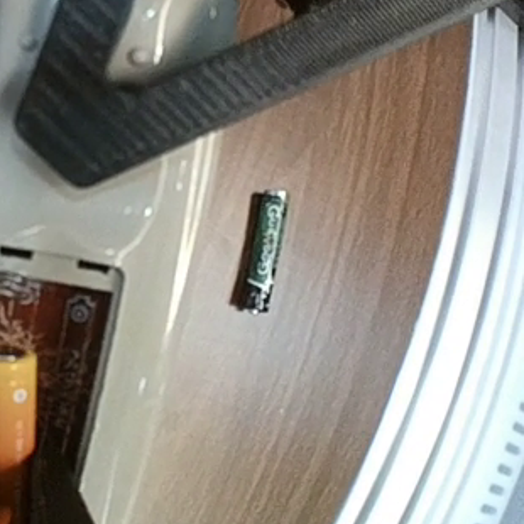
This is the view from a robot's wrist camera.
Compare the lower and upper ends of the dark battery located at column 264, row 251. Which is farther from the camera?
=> The upper end.
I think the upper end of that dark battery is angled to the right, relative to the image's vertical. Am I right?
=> Yes.
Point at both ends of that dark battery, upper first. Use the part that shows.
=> column 274, row 189 and column 252, row 312
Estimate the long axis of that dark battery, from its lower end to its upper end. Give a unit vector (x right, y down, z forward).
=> (0.17, -0.98, 0.12)
